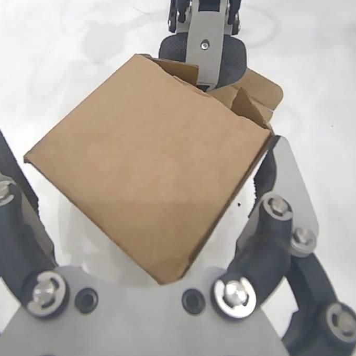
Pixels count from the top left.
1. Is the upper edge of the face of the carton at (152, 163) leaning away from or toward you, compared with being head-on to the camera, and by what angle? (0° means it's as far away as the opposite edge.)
22° away
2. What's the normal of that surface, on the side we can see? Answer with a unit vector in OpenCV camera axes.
[0.10, -0.32, -0.94]
